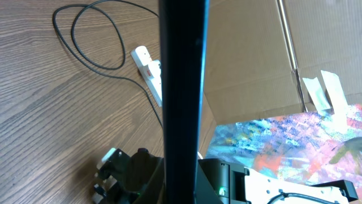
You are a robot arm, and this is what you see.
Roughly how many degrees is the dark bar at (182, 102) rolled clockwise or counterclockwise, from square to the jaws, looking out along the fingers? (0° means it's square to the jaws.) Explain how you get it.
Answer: Ends: upper (183, 0); lower (181, 203)
Axis, lower to upper (right, down, forward): (0.01, -0.92, -0.40)
Fingers: (0.01, -0.44, 0.90)
Result: 0 degrees.
